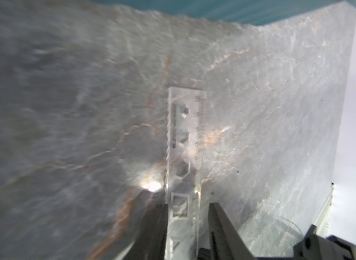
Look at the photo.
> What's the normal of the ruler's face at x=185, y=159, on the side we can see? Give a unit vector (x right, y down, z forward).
(0.53, 0.14, -0.83)
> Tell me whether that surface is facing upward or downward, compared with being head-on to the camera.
down
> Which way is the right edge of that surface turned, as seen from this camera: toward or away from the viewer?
away
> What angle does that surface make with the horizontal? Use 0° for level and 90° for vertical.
1°
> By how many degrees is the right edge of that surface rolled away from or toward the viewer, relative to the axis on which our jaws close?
away by 35°
